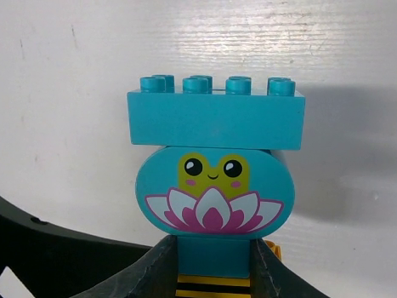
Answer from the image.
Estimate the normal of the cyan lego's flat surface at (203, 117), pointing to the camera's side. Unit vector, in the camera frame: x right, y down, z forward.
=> (-0.15, 0.21, -0.97)
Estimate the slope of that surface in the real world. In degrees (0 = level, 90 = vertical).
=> 20°
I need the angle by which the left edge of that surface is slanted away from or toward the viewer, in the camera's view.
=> away from the viewer by 8°
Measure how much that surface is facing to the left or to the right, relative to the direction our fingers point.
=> to the left by 4°
